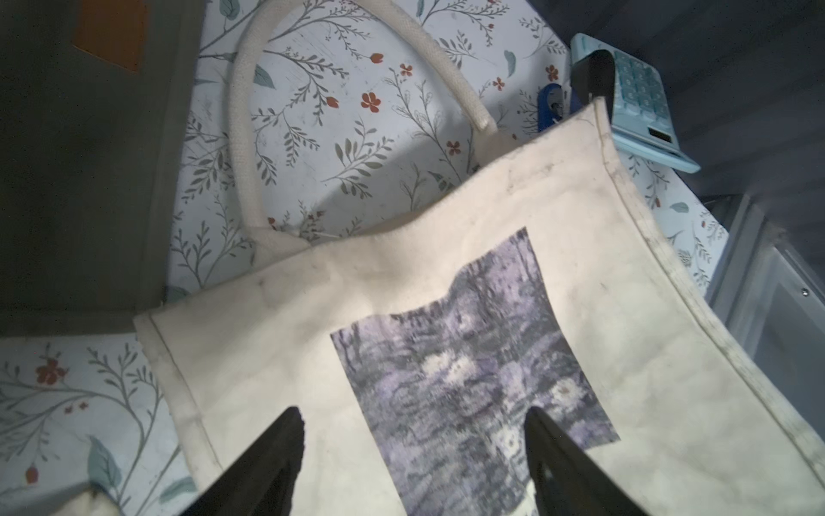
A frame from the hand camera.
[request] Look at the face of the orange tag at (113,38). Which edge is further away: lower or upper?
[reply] upper
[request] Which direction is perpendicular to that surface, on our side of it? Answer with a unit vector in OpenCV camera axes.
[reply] (0.32, -0.11, -0.94)
